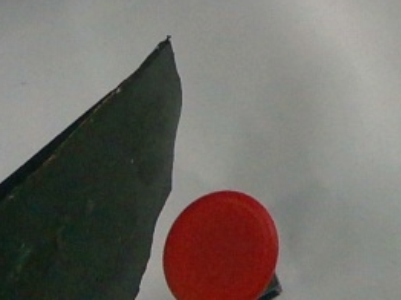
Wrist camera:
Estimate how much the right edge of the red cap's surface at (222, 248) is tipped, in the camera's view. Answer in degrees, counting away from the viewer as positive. -6
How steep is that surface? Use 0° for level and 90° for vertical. 3°
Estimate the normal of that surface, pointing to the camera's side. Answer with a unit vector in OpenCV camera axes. x=-0.14, y=-0.21, z=-0.97
